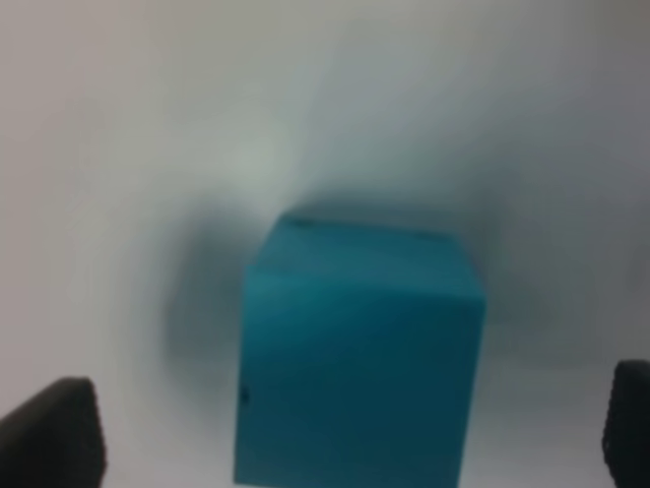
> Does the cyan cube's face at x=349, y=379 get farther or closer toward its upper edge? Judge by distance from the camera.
Closer
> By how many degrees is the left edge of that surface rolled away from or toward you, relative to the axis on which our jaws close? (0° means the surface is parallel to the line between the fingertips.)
Away from me by 4 deg
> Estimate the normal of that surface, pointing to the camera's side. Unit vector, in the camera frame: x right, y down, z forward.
(-0.04, 0.23, -0.97)
